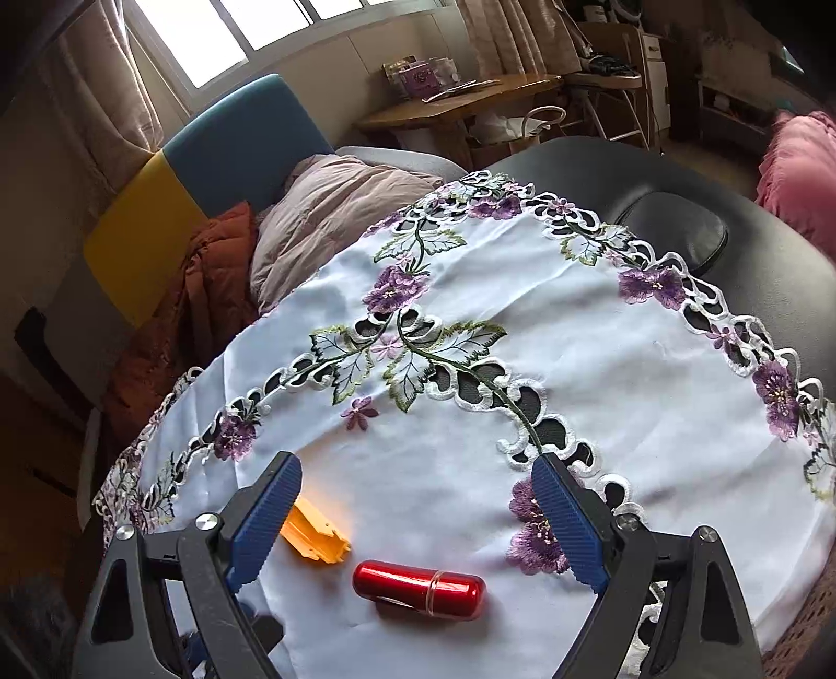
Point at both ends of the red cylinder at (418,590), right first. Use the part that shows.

(483,601) and (353,573)

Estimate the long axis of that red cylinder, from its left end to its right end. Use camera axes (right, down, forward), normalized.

x=0.90, y=-0.12, z=-0.42

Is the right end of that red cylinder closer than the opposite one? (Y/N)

Y

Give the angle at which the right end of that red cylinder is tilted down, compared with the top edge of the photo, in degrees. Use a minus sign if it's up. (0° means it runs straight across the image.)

12

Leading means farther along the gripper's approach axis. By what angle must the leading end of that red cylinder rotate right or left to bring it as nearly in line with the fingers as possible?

turn it 66 degrees right

